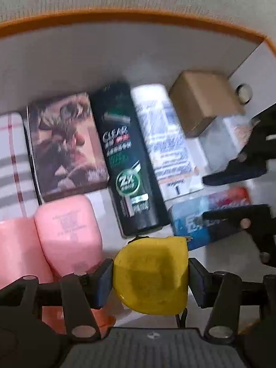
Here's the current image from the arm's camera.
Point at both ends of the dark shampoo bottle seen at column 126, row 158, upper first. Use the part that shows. column 107, row 84 and column 147, row 233
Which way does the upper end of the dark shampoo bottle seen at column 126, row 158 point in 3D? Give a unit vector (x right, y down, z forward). [-0.26, -0.95, 0.19]
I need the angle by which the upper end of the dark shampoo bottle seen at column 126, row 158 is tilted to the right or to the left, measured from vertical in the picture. 15° to the left.
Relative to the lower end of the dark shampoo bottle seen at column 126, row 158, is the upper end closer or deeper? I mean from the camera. Deeper.
